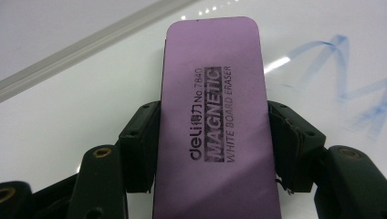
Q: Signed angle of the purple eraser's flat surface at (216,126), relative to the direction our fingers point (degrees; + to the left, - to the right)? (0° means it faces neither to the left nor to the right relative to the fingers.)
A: 5
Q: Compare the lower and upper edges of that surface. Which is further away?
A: upper
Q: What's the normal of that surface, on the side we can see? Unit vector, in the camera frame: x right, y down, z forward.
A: x=-0.07, y=-0.31, z=-0.95
